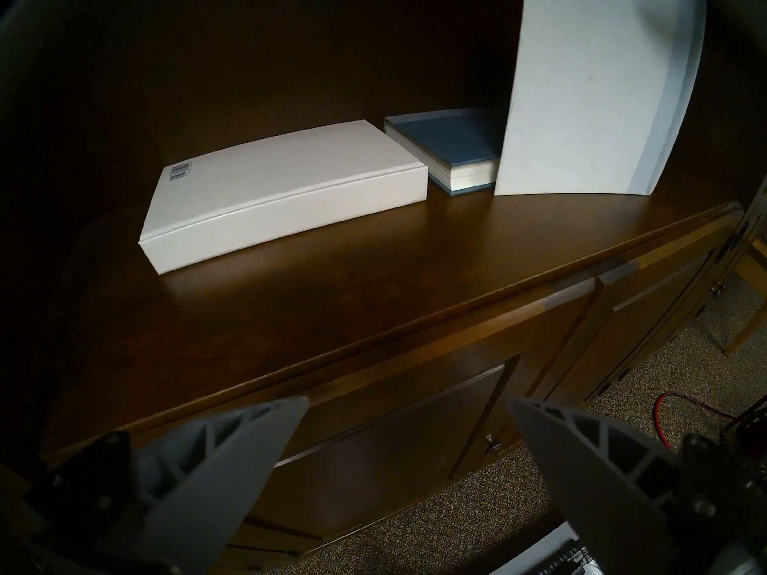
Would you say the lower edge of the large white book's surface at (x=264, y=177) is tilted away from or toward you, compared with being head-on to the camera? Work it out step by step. Normal (right, down, forward): (-0.05, -0.71, -0.70)
Result: Toward
